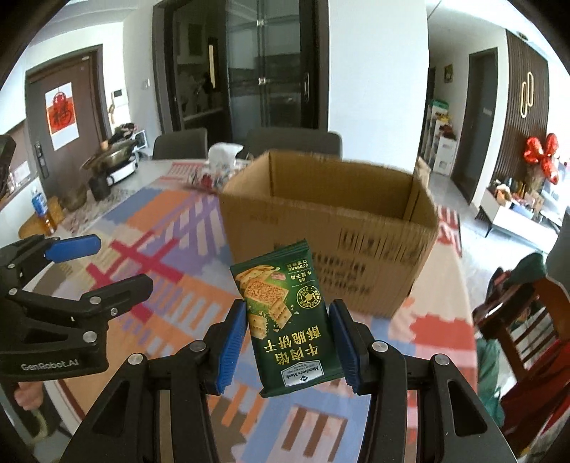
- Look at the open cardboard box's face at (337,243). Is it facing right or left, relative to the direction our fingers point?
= left
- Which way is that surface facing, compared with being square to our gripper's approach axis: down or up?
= down
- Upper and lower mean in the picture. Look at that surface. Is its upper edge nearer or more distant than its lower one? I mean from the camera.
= nearer
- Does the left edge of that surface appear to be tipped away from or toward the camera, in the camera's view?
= away
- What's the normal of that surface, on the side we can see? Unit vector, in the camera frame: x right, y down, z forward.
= (-0.36, 0.59, -0.72)
